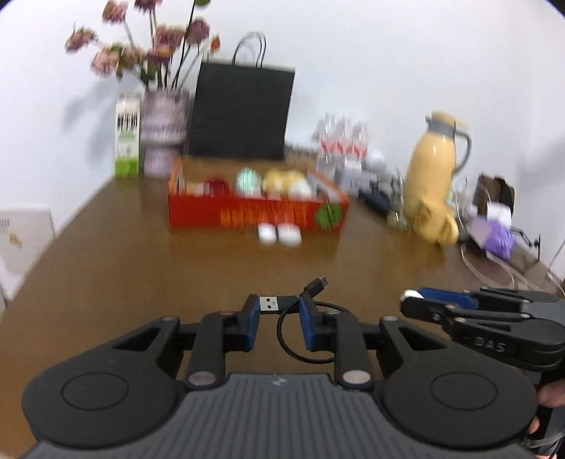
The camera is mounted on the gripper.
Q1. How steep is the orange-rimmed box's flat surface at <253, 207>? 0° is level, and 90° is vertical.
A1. 88°

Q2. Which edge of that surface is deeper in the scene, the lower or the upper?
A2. the lower edge

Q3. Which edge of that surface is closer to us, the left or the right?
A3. the left edge

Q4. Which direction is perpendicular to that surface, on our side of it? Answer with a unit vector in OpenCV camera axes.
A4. x=0.26, y=0.51, z=-0.82

